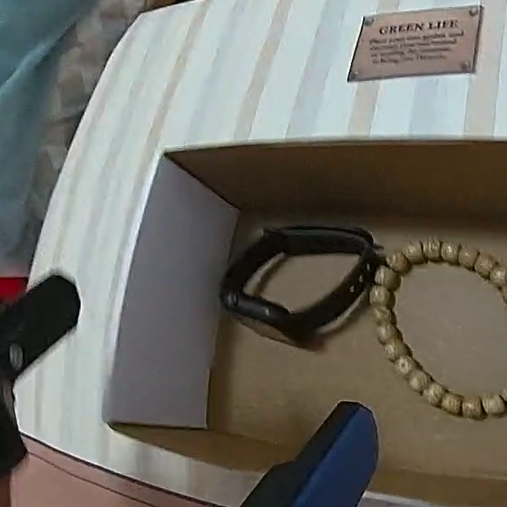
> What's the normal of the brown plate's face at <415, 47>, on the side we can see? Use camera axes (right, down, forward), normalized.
[-0.55, -0.29, -0.78]
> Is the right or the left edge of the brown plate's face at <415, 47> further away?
The left edge
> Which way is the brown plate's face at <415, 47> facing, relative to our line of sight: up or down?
Up
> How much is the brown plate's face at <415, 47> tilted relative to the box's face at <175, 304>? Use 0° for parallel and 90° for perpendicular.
89 degrees
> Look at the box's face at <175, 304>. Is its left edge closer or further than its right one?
Closer
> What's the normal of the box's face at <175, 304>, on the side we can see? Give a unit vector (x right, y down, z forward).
[0.79, 0.06, -0.61]
